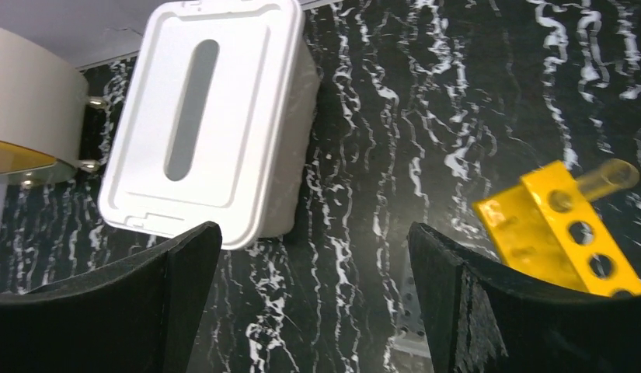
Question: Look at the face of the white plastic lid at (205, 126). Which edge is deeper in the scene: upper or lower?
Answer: upper

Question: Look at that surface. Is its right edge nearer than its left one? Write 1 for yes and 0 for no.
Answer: 1

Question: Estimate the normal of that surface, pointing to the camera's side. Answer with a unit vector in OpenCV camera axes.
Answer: x=-0.32, y=-0.20, z=-0.92

